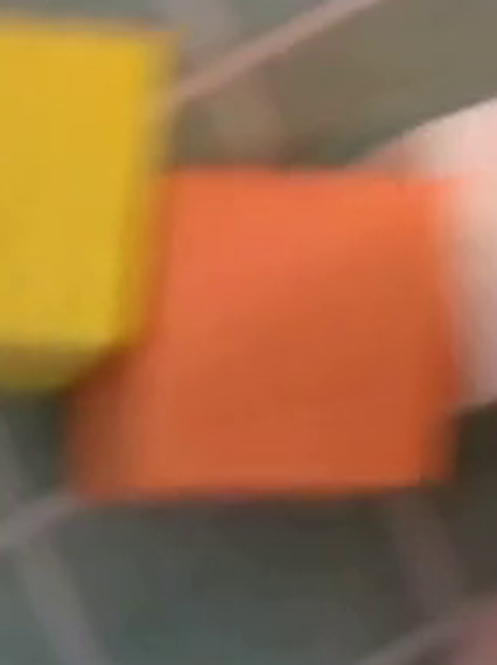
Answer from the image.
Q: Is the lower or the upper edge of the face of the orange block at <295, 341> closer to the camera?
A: lower
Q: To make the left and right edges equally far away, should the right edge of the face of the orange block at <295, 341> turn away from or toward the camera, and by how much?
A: turn it 17° toward the camera
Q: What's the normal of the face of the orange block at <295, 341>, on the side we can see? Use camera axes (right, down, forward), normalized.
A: x=0.28, y=-0.18, z=-0.95
